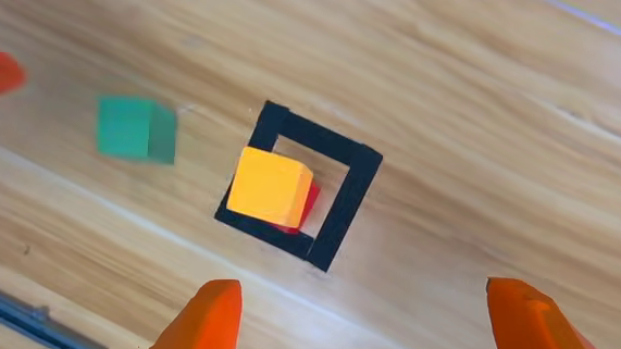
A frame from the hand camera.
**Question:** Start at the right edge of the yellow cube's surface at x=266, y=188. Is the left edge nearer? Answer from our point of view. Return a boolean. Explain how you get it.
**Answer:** Normal (right, down, forward): (-0.17, -0.14, -0.98)
Result: False

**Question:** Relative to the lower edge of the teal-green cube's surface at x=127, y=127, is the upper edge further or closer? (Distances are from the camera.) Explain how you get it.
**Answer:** Normal (right, down, forward): (-0.16, -0.13, -0.98)
Result: Further

